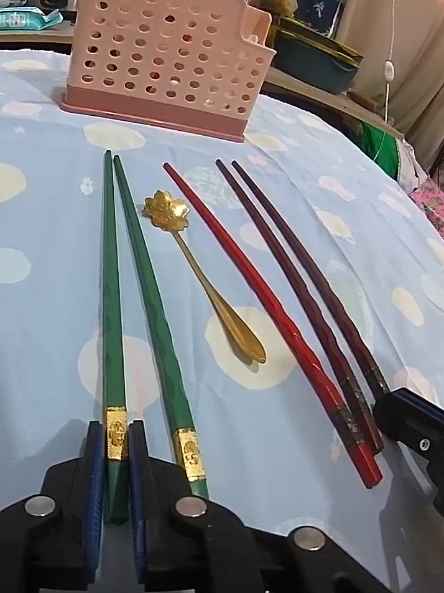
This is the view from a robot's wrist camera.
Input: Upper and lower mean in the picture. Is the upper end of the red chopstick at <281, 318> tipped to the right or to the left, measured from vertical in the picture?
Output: to the left
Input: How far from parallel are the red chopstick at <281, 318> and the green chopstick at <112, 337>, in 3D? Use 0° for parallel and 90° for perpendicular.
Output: 17°
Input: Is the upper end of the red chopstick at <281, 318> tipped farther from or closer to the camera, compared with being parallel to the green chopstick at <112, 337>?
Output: closer to the camera
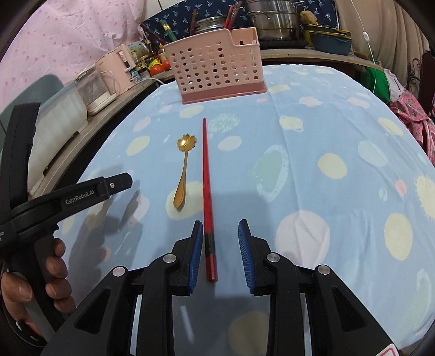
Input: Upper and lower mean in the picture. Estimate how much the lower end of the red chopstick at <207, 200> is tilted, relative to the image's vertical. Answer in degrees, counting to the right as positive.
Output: 3
